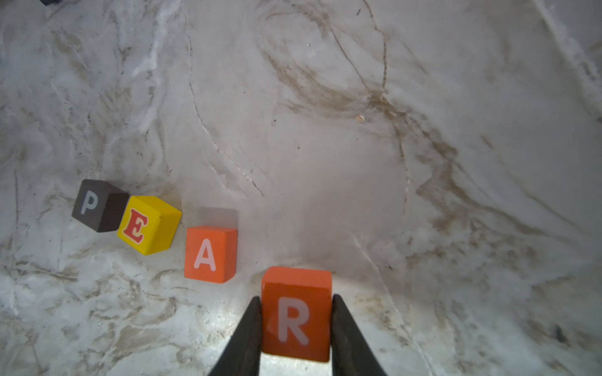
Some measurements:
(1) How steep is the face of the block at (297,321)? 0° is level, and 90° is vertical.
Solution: 8°
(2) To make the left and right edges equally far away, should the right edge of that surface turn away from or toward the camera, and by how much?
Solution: Turn it away from the camera by 6°
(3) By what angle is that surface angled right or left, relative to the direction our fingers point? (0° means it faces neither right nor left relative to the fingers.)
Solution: Left by 5°
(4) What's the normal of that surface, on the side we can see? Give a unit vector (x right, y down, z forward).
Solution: (-0.07, -0.02, -1.00)
